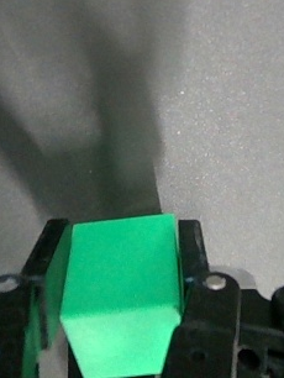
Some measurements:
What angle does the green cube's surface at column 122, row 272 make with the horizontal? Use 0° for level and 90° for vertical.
86 deg

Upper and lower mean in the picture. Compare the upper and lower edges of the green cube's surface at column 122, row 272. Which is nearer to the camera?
lower

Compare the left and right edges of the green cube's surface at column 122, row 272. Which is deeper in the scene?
left

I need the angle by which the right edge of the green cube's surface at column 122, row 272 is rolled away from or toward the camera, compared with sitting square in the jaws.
3 deg toward

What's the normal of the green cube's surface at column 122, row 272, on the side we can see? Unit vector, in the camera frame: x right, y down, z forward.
[-0.09, -0.71, -0.70]

